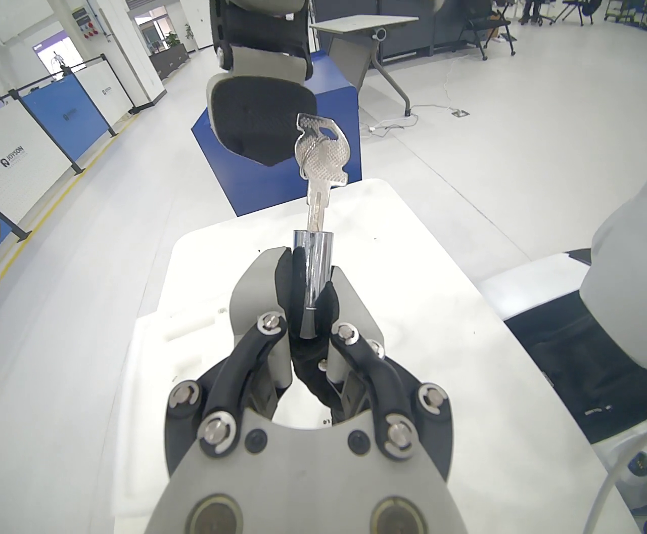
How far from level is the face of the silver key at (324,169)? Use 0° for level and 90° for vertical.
54 degrees

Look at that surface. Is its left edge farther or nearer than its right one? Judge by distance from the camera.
Nearer

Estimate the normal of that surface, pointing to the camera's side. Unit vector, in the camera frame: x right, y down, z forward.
x=0.26, y=0.13, z=-0.96

